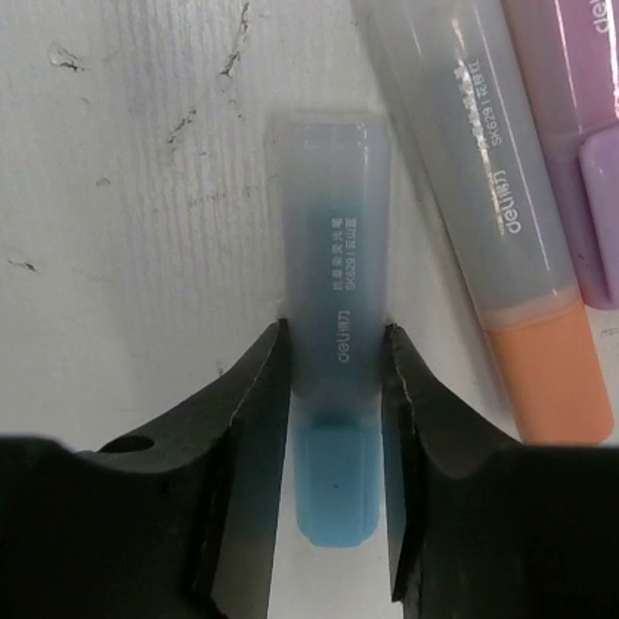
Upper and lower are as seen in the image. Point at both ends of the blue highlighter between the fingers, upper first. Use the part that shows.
[338, 114] and [336, 547]
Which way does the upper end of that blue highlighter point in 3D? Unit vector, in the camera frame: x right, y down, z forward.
x=-0.01, y=-0.94, z=-0.35
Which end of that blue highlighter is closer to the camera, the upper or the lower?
The upper end.
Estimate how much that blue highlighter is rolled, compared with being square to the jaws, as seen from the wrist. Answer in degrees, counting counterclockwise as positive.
-1
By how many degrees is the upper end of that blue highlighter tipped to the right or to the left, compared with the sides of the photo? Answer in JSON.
{"direction": "none", "degrees": 0}
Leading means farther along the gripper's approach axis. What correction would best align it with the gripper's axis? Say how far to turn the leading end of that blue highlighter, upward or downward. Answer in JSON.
{"turn": "down", "degrees": 56}
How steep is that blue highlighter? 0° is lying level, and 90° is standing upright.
9 deg.
